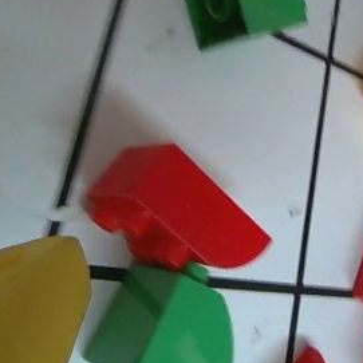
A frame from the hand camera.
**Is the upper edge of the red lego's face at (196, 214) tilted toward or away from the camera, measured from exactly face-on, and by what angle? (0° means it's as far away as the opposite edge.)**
3 deg toward the camera

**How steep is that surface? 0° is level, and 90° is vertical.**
1 deg

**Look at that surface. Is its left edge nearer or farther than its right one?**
nearer

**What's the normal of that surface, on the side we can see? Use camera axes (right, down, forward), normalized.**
[0.48, 0.00, -0.88]

